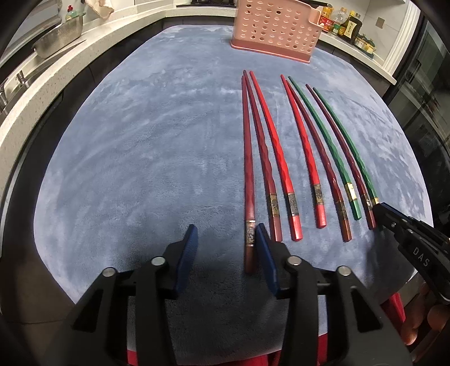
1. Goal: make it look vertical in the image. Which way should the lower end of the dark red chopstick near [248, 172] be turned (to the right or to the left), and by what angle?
turn it 2° to the left
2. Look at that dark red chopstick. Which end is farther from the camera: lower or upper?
the upper end
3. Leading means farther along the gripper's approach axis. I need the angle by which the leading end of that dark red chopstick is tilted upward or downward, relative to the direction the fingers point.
48° upward
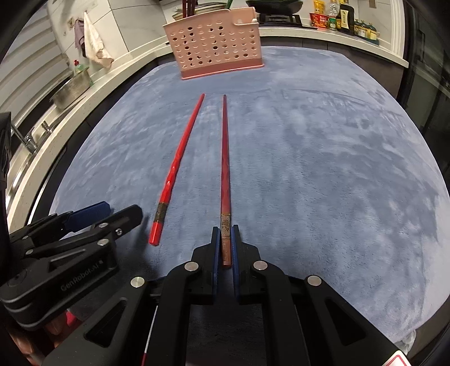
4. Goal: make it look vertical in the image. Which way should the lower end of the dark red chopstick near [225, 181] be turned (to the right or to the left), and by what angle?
0°
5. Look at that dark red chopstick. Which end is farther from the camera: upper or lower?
the upper end
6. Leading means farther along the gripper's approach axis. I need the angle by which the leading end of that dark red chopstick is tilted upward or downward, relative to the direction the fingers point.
41° upward
